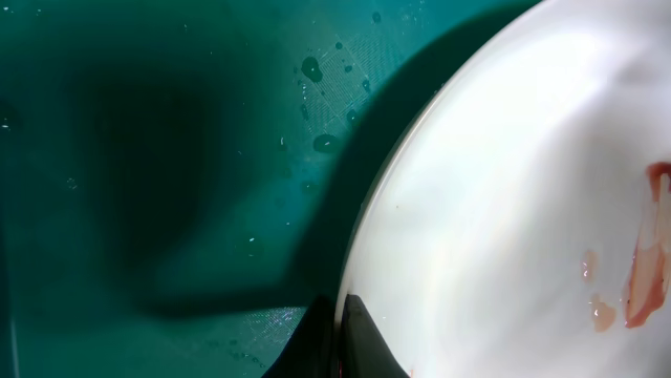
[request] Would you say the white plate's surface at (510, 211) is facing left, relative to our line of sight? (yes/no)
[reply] no
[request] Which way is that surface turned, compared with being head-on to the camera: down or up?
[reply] down
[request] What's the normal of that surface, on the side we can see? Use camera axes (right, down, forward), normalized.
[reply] [0.26, 0.24, -0.94]
